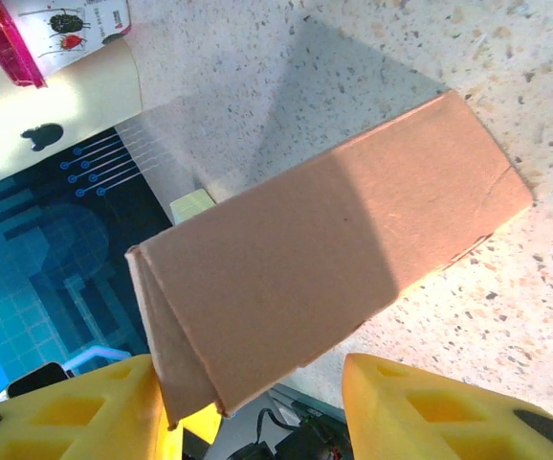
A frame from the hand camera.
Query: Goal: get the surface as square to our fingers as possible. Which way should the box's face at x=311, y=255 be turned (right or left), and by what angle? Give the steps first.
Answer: Normal (right, down, forward): [0.31, -0.19, -0.93]
Fingers: [-0.06, -0.43, 0.90]
Result: Turn it left by 18°
